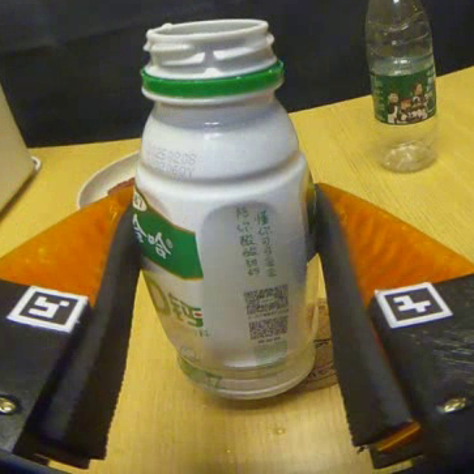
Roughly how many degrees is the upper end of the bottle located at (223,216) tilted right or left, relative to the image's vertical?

4° left

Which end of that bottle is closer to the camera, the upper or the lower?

the upper end

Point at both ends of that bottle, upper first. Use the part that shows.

(213,20) and (237,401)

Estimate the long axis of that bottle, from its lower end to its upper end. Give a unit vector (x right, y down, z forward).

x=-0.04, y=-0.87, z=-0.49

